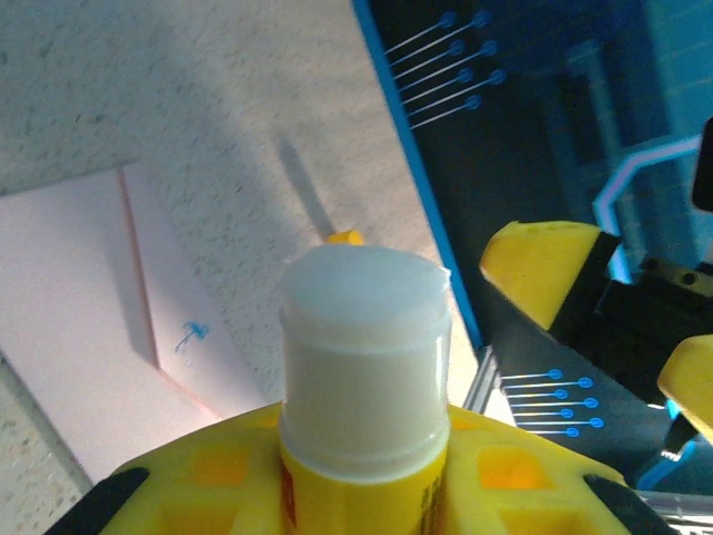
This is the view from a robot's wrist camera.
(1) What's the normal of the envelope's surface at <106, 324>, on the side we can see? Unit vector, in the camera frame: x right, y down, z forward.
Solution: [0.81, -0.20, -0.55]
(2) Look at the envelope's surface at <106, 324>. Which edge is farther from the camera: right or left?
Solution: Right
